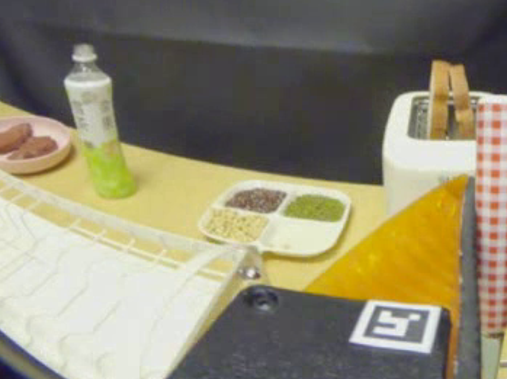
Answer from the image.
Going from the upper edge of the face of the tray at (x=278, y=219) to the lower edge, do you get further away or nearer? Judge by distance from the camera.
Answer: Nearer.
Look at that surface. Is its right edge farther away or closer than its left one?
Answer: Closer.
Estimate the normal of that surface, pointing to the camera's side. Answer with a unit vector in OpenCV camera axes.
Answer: (-0.11, -0.88, -0.46)
